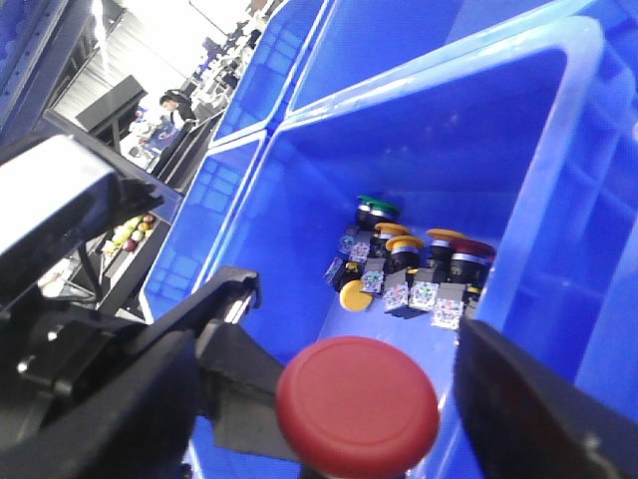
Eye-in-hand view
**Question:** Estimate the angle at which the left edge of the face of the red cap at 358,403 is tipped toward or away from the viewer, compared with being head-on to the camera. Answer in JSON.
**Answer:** {"direction": "toward", "degrees": 4}

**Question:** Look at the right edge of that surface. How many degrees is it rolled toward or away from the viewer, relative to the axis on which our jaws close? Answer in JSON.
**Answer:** {"direction": "away", "degrees": 2}

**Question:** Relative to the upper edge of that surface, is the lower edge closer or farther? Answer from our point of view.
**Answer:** Closer.

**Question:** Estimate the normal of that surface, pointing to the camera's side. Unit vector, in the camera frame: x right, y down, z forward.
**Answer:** x=0.00, y=-0.77, z=-0.64

